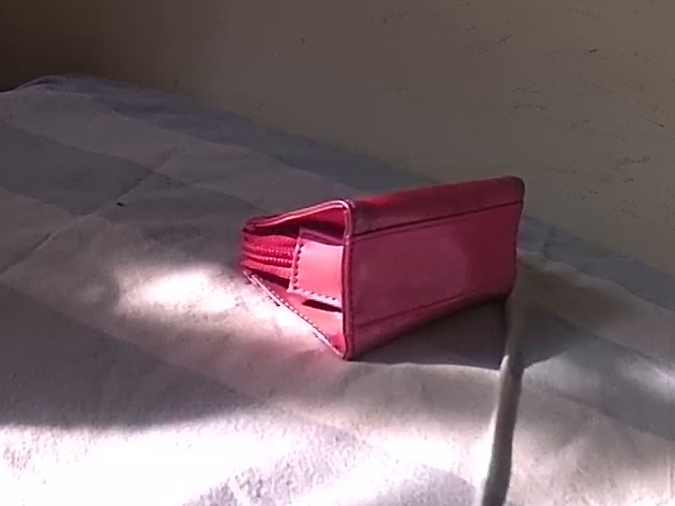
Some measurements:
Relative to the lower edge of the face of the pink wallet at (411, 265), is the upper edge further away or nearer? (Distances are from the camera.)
nearer
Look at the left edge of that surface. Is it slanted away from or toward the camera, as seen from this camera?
toward
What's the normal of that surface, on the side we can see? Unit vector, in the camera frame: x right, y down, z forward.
[0.63, 0.19, -0.75]
